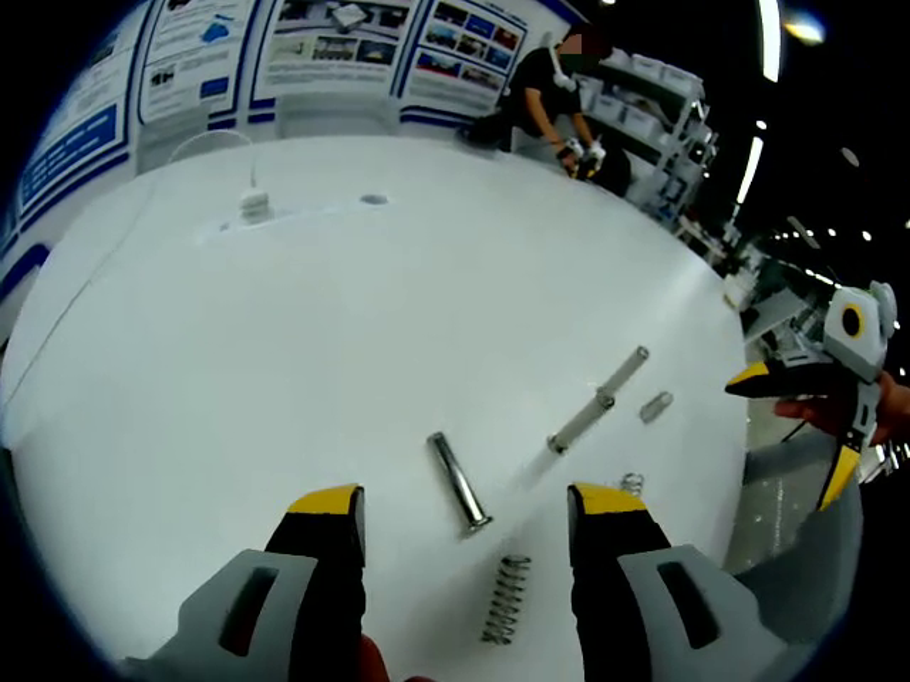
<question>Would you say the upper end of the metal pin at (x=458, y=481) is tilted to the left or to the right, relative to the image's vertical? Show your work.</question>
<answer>Ends: upper (x=436, y=432); lower (x=481, y=528)
Result: Left</answer>
